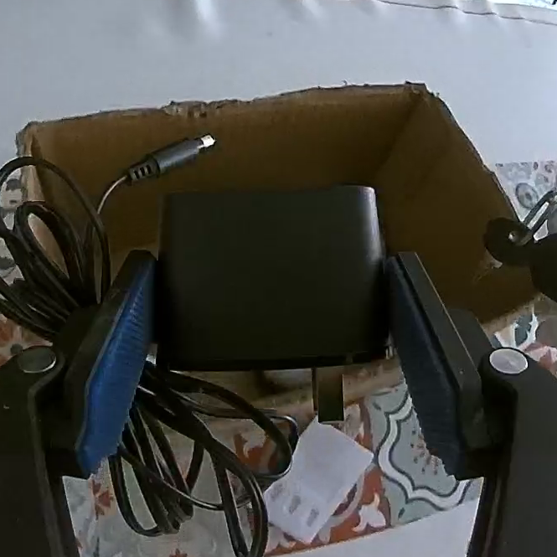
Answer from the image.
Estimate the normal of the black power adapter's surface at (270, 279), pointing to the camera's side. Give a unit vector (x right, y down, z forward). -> x=0.06, y=-0.07, z=-1.00
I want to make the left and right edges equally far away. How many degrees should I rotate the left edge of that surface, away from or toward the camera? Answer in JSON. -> {"turn": "away", "degrees": 2}
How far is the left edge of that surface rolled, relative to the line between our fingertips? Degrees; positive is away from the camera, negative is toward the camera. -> -2
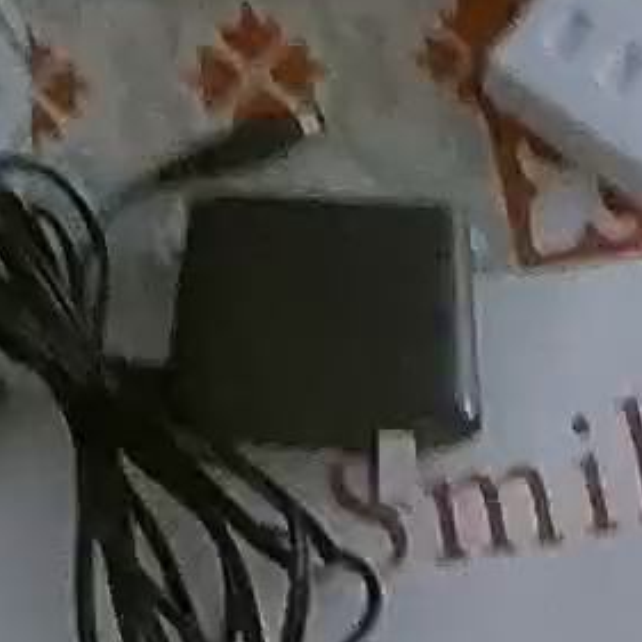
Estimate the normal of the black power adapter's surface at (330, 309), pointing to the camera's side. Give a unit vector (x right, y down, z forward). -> x=0.12, y=-0.32, z=-0.94
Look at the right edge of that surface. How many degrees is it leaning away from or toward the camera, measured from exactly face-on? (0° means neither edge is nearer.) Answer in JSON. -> {"direction": "away", "degrees": 7}
